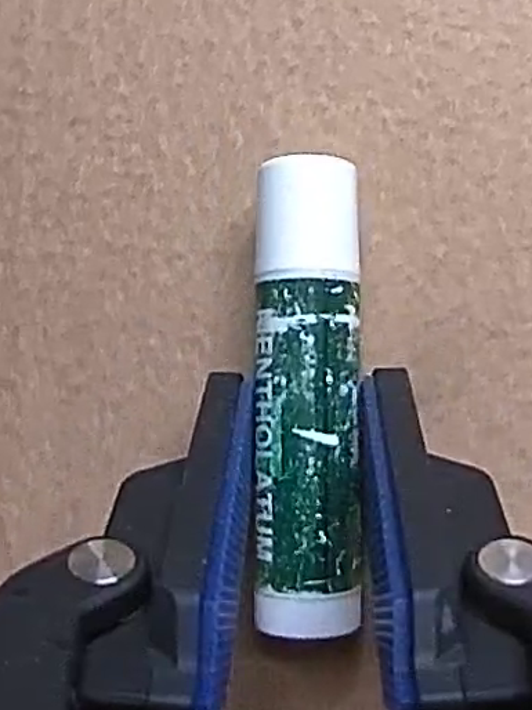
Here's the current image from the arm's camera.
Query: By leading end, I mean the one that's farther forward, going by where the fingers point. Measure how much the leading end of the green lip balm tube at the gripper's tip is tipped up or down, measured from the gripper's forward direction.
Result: Up by 60 degrees.
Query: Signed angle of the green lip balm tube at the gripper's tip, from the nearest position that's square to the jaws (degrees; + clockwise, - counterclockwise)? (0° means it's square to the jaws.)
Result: 1
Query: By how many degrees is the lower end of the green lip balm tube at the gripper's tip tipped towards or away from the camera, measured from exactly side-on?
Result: 0 degrees.
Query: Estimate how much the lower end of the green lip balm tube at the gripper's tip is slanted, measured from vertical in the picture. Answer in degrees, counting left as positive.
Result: 1
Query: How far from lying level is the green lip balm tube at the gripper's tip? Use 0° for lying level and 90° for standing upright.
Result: 0 degrees.
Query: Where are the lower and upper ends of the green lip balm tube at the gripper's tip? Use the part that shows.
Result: (306,639) and (312,155)
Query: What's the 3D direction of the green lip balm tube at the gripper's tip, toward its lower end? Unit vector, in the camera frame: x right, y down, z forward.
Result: [-0.02, 1.00, -0.06]
